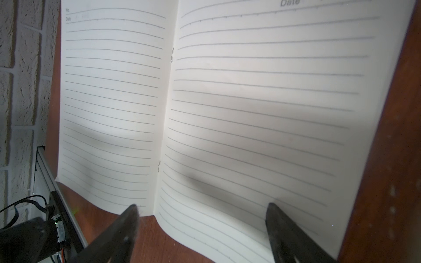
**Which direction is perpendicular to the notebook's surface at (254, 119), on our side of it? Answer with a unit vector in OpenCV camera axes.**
(-0.48, 0.04, -0.88)

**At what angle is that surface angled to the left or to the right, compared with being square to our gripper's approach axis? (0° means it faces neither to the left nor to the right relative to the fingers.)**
Left by 33°.

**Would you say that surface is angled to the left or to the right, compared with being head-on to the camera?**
Left.

